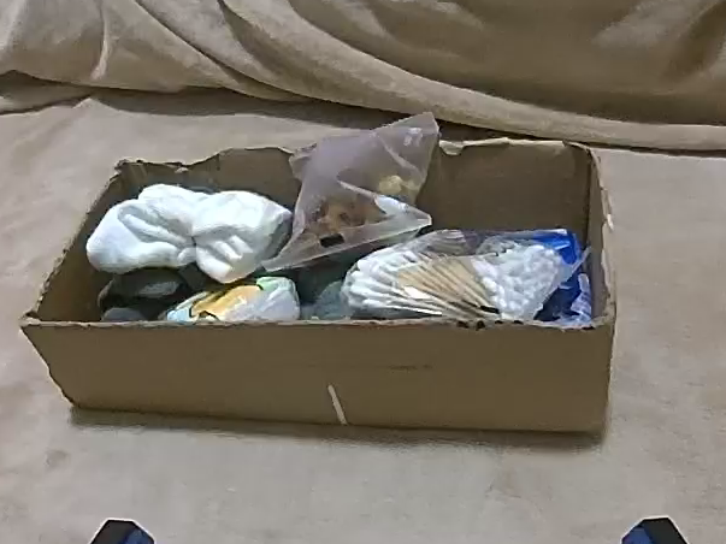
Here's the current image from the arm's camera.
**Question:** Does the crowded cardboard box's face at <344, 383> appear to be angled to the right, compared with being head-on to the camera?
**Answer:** No

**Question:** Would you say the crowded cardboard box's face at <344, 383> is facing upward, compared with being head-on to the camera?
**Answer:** No

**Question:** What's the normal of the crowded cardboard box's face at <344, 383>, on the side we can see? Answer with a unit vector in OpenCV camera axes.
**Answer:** (-0.16, 0.71, -0.69)

